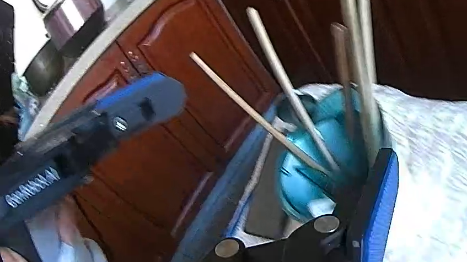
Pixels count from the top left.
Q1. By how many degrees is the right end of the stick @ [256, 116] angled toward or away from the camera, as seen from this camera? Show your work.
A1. Ends: right [326, 174]; left [191, 52]
Axis, left to right (right, down, forward): x=0.77, y=0.63, z=0.12
Result: Away by 9°

